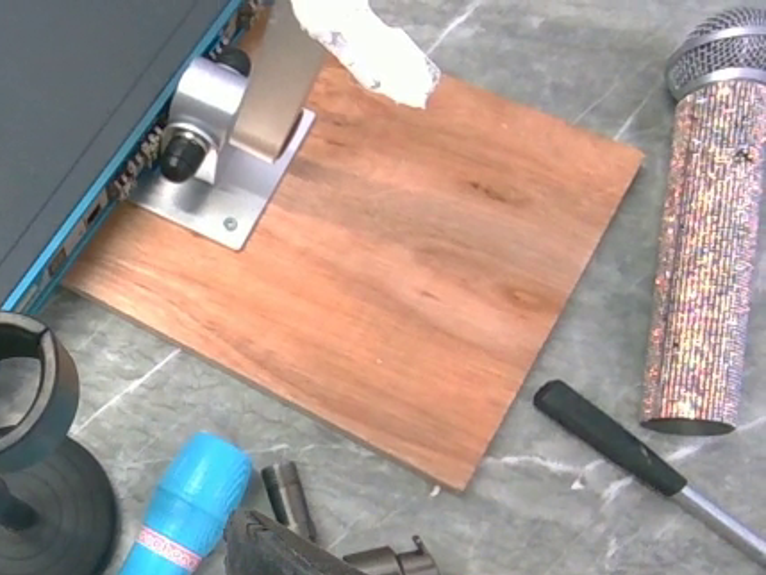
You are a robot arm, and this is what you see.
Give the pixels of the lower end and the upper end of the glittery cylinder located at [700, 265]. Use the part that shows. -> [695, 435] and [707, 85]
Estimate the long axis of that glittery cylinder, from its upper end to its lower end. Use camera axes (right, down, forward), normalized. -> x=-0.05, y=0.93, z=-0.36
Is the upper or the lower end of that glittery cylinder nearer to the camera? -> The lower end.
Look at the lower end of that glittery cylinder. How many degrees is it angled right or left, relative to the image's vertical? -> 2° left.
